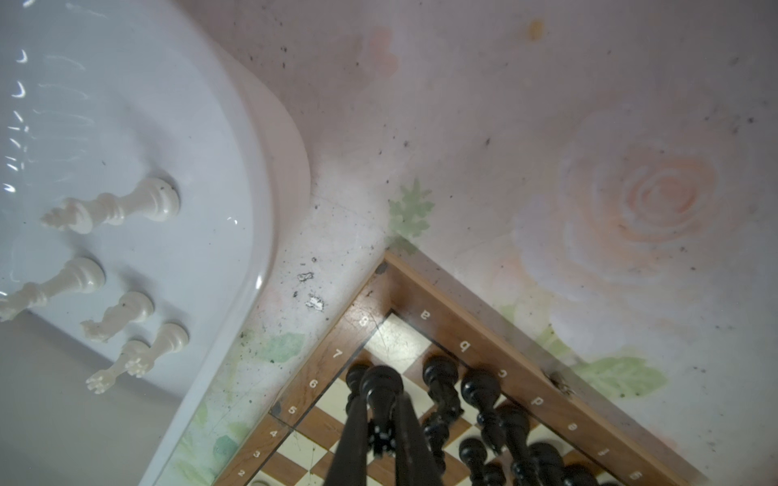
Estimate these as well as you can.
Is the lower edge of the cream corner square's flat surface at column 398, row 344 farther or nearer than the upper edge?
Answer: farther
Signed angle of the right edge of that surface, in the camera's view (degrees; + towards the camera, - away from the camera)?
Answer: 3
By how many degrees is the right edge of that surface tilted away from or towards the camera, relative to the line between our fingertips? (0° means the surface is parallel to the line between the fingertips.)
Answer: towards the camera by 6°
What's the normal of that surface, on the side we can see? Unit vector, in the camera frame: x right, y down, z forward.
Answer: [-0.08, 0.30, -0.95]
